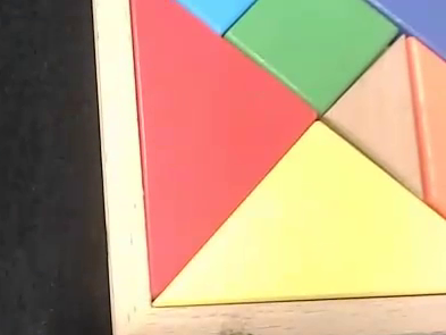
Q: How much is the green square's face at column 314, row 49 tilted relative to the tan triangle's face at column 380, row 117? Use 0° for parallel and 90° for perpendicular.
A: 1 degree
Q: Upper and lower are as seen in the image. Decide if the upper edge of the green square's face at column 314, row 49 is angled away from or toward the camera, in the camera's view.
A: away from the camera
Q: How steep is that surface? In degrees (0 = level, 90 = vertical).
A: 1 degree
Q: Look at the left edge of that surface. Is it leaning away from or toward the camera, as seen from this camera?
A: toward the camera
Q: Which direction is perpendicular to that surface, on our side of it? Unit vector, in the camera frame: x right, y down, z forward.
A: x=0.27, y=-0.33, z=-0.91
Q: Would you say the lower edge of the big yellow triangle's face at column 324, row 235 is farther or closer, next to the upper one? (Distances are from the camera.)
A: closer
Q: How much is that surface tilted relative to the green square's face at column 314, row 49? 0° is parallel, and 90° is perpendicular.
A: 1 degree
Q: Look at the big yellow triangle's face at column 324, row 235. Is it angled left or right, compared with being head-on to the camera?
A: right
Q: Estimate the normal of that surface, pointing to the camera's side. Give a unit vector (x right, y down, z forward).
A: x=0.25, y=-0.33, z=-0.91
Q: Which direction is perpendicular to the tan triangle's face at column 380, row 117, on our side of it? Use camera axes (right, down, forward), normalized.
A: x=0.26, y=-0.33, z=-0.91
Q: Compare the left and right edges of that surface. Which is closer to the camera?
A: the left edge
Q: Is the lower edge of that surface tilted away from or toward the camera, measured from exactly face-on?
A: toward the camera
